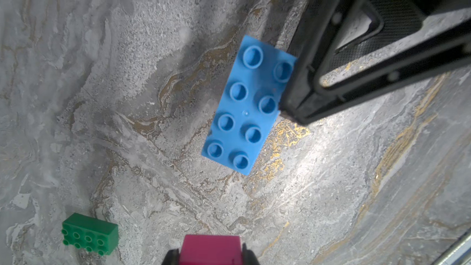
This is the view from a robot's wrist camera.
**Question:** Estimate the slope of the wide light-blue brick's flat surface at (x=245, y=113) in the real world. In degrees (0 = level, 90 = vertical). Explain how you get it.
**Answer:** Normal (right, down, forward): x=-0.08, y=0.23, z=-0.97
Up: x=-0.03, y=0.23, z=-0.97
Result: 3 degrees.

